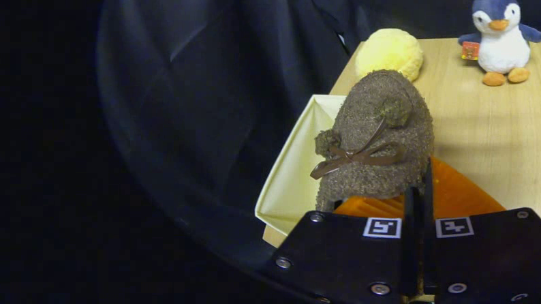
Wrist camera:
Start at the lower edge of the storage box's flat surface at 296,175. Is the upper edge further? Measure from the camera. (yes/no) No.
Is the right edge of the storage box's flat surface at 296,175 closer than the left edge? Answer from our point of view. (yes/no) No.
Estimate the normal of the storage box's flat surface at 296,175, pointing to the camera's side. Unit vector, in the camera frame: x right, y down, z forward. (0.50, 0.22, -0.84)
